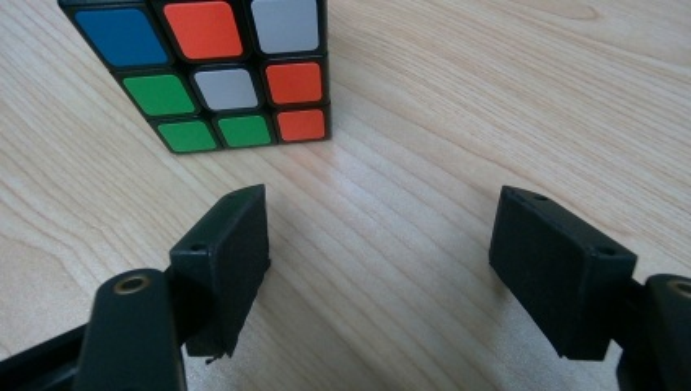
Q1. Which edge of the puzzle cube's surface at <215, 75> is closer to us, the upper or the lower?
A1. upper

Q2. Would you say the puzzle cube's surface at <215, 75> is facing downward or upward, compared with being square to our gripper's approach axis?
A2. down

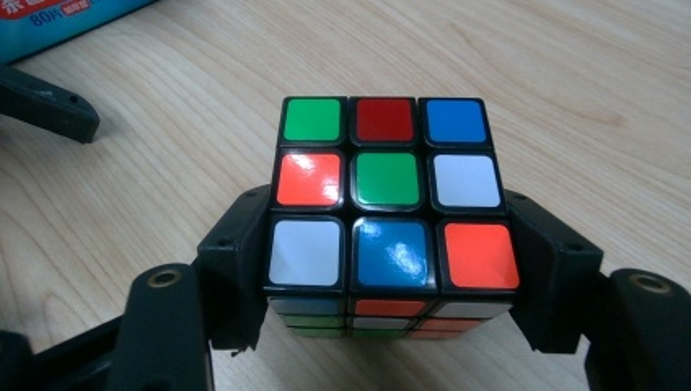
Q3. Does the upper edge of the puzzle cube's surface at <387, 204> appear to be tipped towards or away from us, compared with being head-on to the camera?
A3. away

